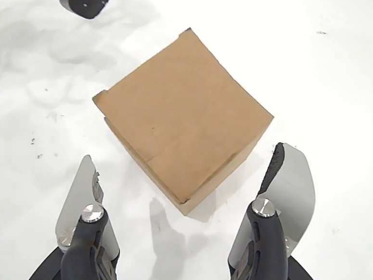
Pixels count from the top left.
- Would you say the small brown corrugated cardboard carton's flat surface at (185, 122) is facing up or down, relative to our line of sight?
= Up.
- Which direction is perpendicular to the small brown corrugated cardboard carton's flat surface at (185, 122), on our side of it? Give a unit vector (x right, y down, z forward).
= [0.02, -0.25, -0.97]
